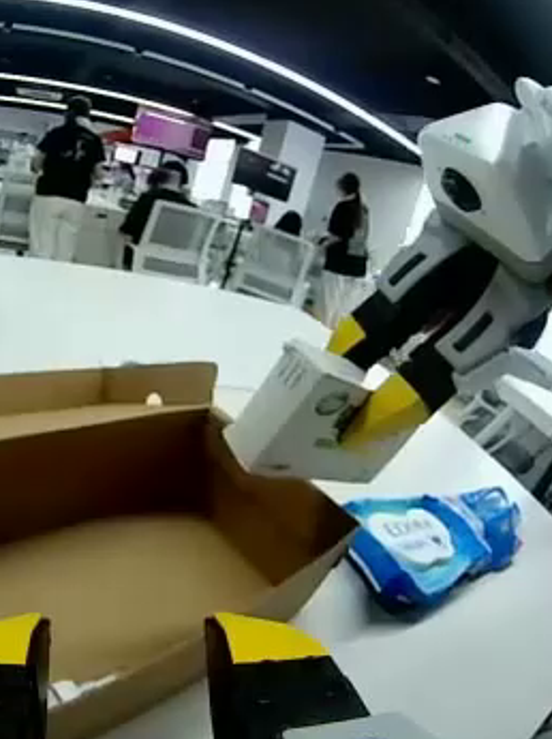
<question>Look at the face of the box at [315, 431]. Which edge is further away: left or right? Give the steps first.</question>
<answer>Normal (right, down, forward): [0.46, 0.56, -0.69]
Result: right</answer>
